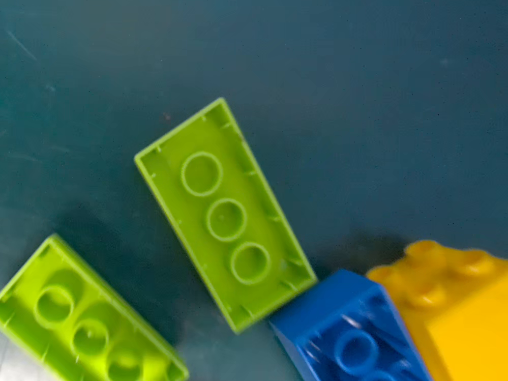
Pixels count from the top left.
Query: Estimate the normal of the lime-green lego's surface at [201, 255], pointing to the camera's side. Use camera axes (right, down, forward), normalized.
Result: x=0.39, y=0.02, z=-0.92
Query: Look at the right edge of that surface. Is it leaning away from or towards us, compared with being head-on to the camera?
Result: away from us
